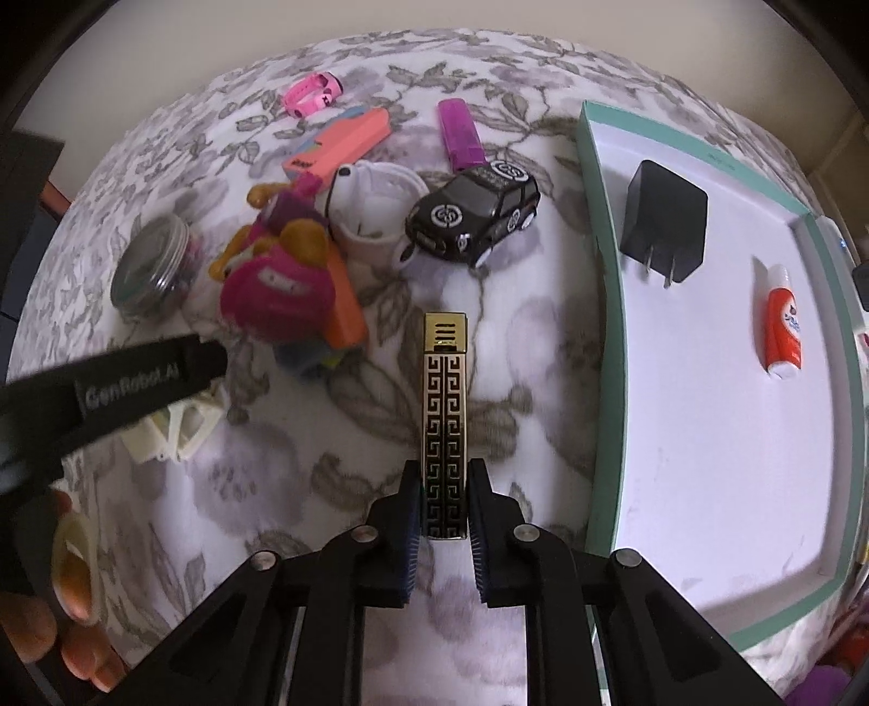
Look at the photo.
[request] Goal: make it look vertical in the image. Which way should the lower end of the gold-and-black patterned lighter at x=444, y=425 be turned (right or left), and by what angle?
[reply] 0°
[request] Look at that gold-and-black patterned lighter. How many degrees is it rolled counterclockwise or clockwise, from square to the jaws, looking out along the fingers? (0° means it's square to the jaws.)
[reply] 0°
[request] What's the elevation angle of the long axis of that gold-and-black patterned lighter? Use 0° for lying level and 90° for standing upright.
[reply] 5°
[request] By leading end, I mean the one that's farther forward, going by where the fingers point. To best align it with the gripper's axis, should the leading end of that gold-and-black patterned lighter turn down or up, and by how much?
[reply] turn it 68° down
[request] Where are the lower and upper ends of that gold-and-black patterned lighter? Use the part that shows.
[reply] x=443, y=538 and x=444, y=312
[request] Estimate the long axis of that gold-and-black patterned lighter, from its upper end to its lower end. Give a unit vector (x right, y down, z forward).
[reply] x=-0.01, y=0.98, z=-0.21
